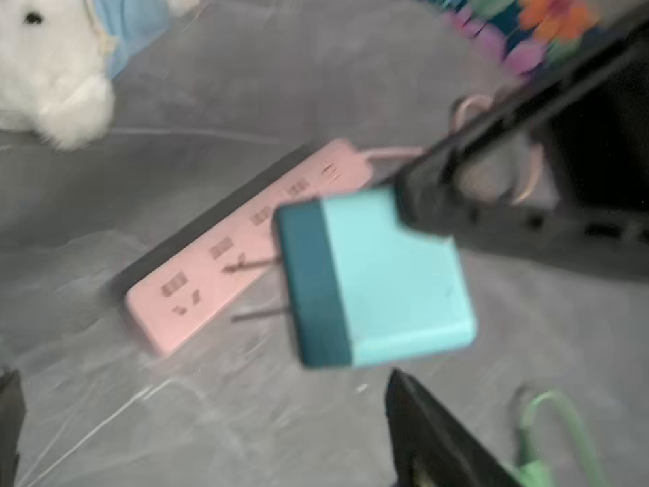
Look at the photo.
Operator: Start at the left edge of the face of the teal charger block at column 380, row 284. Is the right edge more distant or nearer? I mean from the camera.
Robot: More distant.
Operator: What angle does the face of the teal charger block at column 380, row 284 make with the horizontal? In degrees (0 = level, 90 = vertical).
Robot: 27°.
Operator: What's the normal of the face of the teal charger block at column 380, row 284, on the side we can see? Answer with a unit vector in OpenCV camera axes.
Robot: (0.24, -0.07, -0.97)
